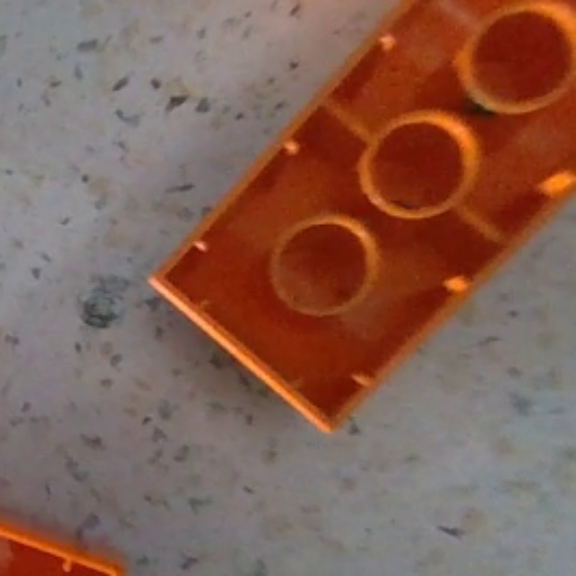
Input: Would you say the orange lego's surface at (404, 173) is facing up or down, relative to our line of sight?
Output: Up.
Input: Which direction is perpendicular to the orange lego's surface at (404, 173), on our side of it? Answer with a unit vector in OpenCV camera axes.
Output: x=0.21, y=-0.17, z=-0.96
